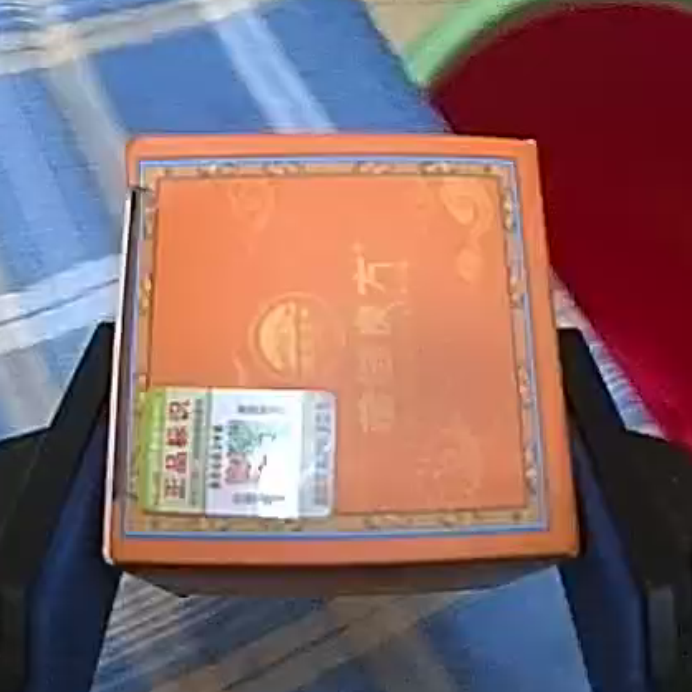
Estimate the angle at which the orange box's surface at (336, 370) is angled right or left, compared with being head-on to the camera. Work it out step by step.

Normal (right, down, forward): (0.02, -0.30, -0.95)
Result: 1 deg right.

